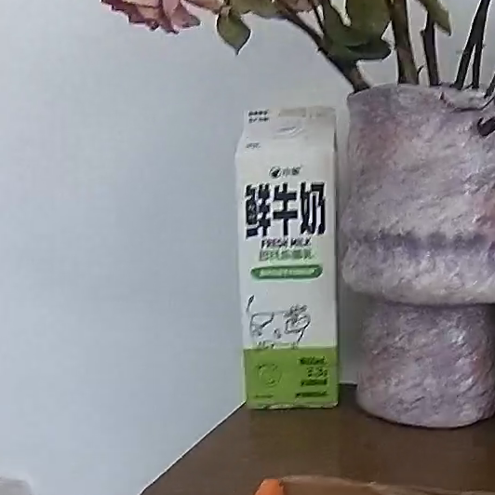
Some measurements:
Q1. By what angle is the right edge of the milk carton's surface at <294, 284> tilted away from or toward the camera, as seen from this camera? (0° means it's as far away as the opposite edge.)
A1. Toward by 5°

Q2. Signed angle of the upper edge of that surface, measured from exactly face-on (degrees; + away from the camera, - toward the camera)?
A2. -9

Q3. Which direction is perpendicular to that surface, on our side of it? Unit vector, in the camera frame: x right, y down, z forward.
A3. (-0.16, 0.10, -0.98)

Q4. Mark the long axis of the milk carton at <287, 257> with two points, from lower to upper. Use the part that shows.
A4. <295, 408> and <282, 108>

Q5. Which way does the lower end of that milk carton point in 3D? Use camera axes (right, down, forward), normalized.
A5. (0.07, 0.99, 0.08)

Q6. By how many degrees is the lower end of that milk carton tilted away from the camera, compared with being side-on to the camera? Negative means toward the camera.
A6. 6

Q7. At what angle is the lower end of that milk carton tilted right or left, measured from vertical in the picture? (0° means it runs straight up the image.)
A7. Right by 2°

